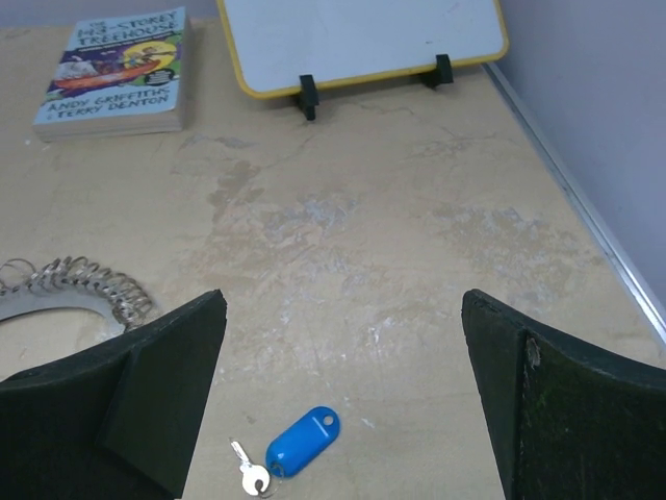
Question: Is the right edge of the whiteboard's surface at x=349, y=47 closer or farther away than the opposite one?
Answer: Farther away.

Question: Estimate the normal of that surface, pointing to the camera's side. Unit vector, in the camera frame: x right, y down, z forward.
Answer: x=0.19, y=-0.05, z=-0.98

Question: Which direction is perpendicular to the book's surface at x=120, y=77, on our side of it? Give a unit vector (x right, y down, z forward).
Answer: x=-0.03, y=-0.58, z=-0.82

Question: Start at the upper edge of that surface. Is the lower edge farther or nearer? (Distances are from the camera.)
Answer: Nearer.

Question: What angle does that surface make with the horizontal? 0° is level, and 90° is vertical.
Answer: 2 degrees.

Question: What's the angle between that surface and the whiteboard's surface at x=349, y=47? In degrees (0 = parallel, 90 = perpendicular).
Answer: 35 degrees.

